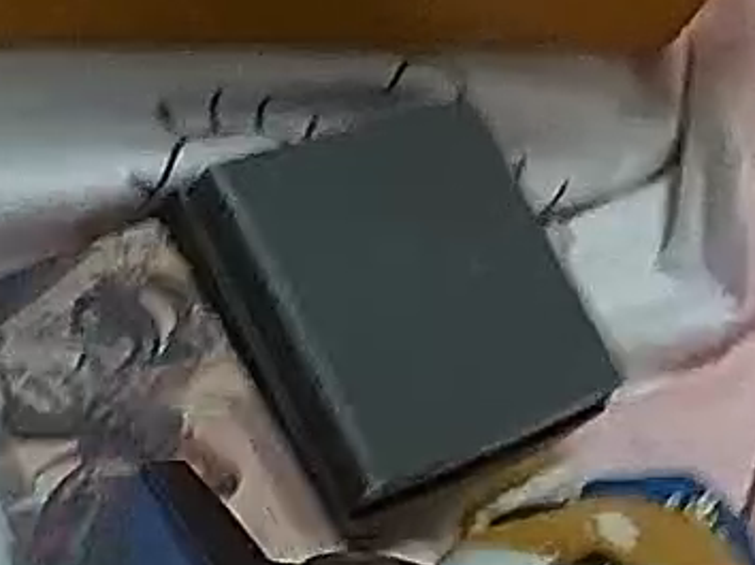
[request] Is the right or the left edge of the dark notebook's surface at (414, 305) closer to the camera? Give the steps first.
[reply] Normal (right, down, forward): [0.50, -0.46, -0.74]
Result: Left
